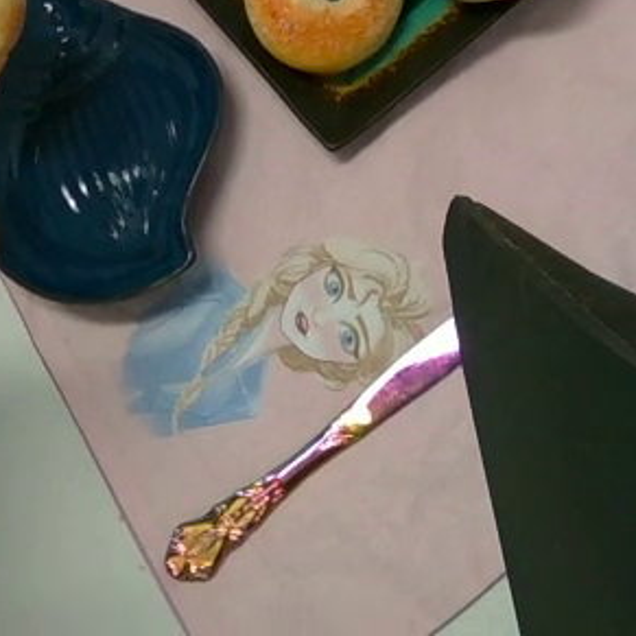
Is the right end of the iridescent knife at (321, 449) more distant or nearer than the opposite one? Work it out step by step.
Ends: right (463, 331); left (168, 574)
Axis, left to right (right, down, forward): [0.77, -0.63, -0.10]
Result: Nearer
